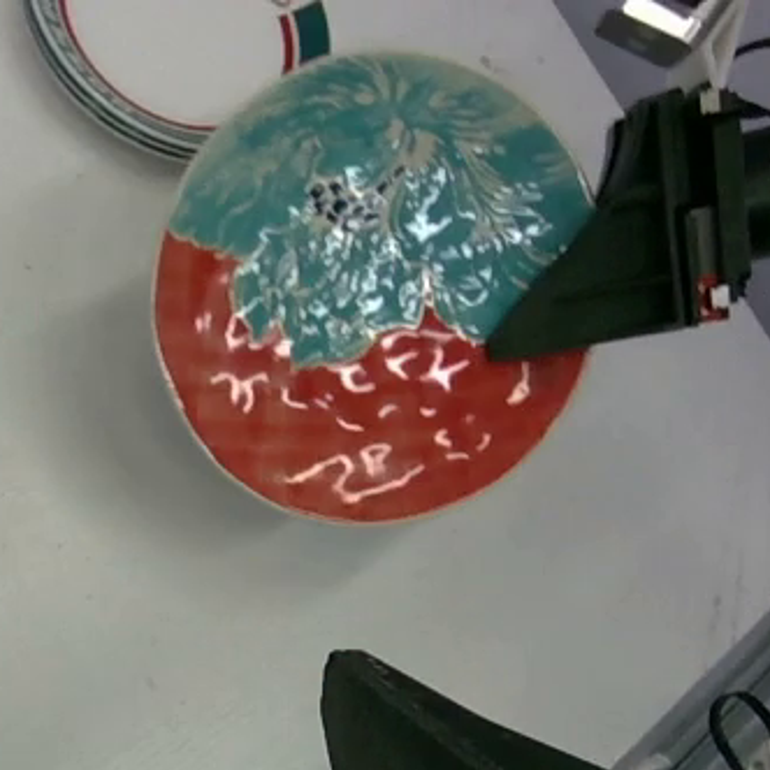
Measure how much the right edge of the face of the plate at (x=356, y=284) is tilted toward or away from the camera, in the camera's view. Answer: Away by 22 degrees
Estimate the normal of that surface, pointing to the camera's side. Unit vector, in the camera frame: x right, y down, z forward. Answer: (0.40, 0.01, -0.91)
